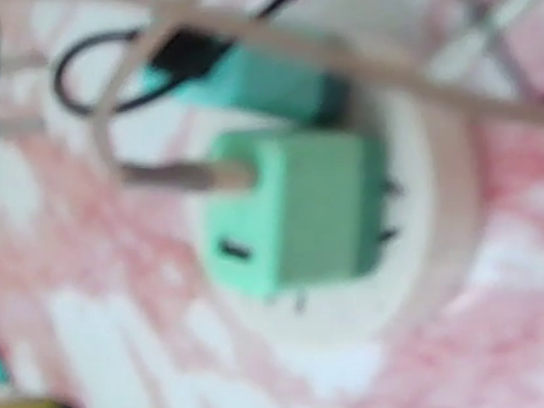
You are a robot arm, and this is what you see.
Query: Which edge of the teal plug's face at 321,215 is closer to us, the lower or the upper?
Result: upper
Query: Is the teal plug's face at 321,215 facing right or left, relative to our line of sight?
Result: right
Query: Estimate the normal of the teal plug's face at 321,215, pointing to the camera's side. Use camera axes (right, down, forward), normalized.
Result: x=0.71, y=0.17, z=-0.68
